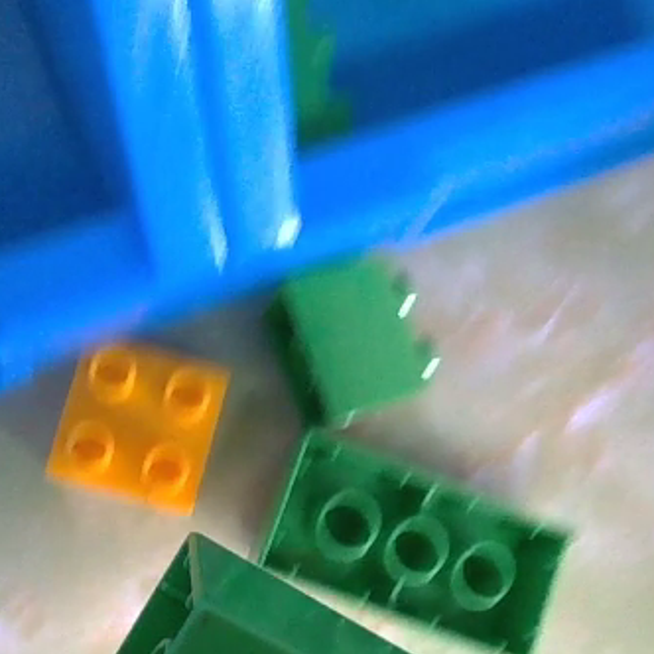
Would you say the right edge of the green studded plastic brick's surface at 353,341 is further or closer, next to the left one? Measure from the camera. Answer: Further.
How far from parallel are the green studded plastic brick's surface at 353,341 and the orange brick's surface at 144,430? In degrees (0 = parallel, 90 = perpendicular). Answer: 12 deg.
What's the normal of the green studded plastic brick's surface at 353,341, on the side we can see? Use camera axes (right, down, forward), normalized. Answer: [0.43, -0.22, -0.87]
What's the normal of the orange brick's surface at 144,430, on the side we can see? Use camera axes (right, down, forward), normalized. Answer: [0.24, -0.18, -0.95]
